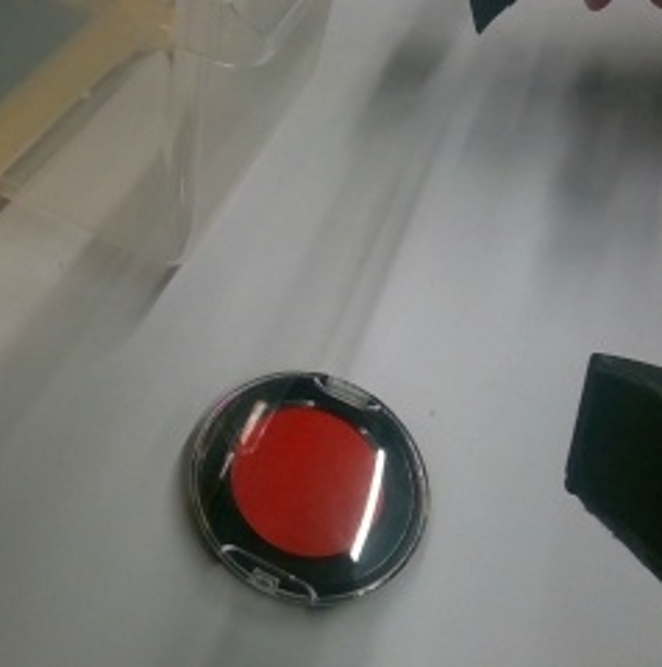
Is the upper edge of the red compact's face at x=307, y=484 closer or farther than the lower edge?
Farther
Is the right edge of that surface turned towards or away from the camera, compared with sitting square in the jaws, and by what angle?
4 degrees away from the camera
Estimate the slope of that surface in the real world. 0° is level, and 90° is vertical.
2 degrees
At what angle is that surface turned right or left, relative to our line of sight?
12 degrees right
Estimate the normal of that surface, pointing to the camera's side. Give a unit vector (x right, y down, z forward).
x=0.22, y=-0.53, z=-0.82
